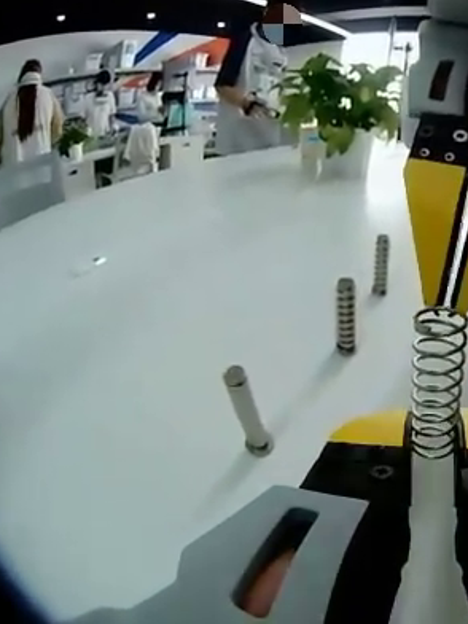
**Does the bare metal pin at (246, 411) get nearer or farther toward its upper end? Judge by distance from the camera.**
nearer

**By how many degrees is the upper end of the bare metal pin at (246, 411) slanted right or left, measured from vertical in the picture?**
20° left

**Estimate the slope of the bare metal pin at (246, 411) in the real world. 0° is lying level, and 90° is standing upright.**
88°

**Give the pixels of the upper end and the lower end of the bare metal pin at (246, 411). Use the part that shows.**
(231, 365) and (264, 455)

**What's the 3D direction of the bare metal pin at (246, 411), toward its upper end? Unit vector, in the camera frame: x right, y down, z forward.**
[-0.15, -0.82, -0.55]

